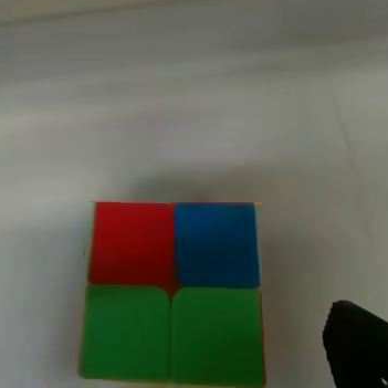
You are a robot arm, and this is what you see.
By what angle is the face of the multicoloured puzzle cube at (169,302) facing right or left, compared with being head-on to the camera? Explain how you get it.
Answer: Normal (right, down, forward): x=0.06, y=-0.38, z=-0.92
Result: 0 degrees.
